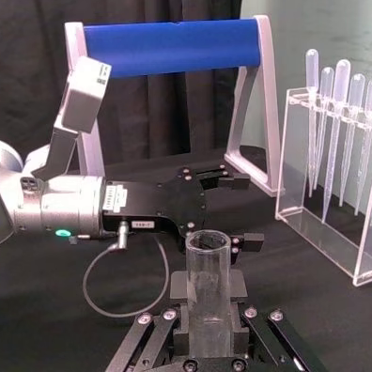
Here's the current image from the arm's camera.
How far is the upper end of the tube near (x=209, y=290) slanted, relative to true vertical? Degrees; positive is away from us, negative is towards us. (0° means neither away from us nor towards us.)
21
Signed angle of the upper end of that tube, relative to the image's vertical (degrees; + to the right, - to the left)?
0
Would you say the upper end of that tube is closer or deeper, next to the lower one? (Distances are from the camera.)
closer
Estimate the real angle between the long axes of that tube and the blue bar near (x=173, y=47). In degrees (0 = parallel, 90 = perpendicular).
82 deg
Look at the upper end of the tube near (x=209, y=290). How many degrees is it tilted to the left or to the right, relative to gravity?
1 deg left
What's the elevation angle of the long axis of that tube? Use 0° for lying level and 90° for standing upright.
69 deg
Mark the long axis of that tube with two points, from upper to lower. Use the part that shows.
(x=209, y=230) and (x=210, y=357)
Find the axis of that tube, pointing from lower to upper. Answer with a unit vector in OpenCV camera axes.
[-0.01, -0.99, -0.11]
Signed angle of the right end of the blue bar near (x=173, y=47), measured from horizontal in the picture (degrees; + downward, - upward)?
-3
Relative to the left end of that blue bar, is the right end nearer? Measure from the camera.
no
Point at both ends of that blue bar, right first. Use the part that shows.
(x=260, y=42) and (x=86, y=52)
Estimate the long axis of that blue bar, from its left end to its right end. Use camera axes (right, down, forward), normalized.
[0.91, -0.19, 0.36]
